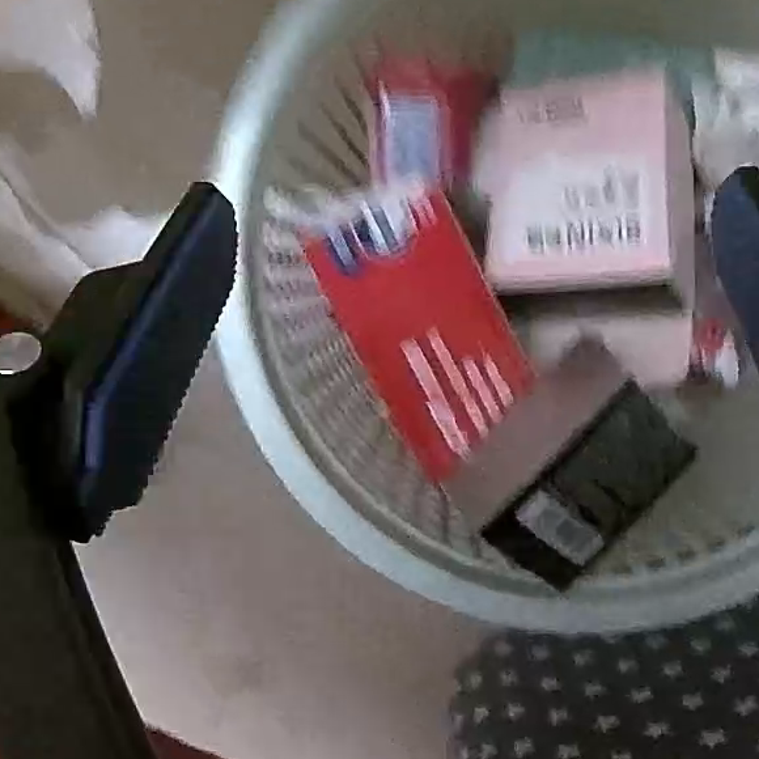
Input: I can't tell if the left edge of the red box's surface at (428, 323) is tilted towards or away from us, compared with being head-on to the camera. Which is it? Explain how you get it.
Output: Normal (right, down, forward): (0.19, 0.22, -0.96)
Result: Towards us.
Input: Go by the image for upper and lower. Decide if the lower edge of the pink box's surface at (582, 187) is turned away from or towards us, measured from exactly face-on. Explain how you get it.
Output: Normal (right, down, forward): (-0.50, -0.18, -0.85)
Result: Towards us.
